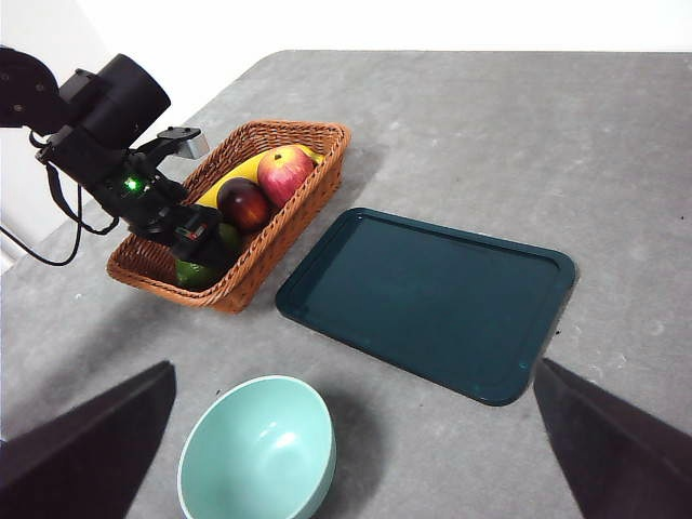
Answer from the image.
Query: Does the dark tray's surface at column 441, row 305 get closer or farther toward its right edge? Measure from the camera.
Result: Closer
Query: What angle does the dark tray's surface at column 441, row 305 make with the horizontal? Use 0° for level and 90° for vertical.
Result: 0 degrees
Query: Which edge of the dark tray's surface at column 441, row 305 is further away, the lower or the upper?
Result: Upper
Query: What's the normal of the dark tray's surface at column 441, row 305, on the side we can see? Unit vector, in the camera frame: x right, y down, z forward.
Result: x=-0.29, y=-0.66, z=-0.69
